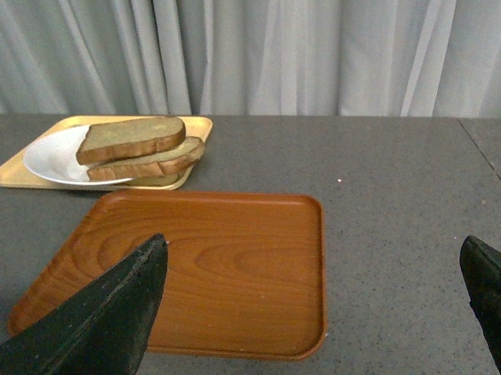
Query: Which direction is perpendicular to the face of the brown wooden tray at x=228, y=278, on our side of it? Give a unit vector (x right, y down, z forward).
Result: x=-0.07, y=-0.80, z=-0.60
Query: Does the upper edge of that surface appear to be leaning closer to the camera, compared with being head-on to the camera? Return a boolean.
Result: false
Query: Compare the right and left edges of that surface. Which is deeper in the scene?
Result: the left edge
